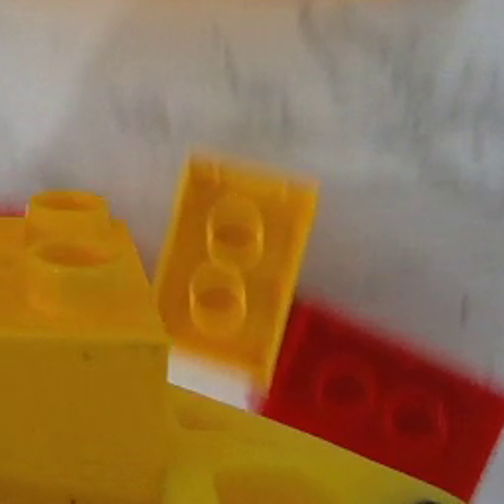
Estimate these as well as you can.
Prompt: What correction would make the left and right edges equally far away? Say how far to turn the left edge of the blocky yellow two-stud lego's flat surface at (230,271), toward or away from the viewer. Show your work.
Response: Normal (right, down, forward): x=0.02, y=0.06, z=-1.00
Result: 0°

